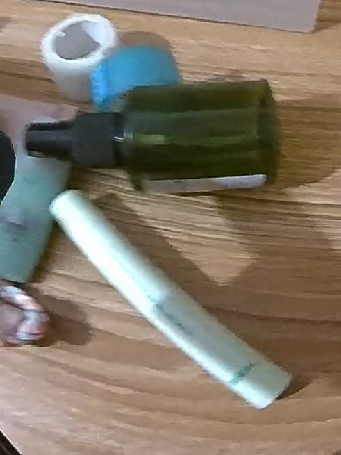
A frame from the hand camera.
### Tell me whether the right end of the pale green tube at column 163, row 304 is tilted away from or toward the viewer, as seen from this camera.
Toward

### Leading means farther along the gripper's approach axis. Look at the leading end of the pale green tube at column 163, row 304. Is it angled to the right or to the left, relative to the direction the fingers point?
Left

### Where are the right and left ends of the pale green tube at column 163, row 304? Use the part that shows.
column 281, row 395 and column 58, row 196

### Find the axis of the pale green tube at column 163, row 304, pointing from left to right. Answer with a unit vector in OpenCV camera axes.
[0.70, 0.63, -0.33]

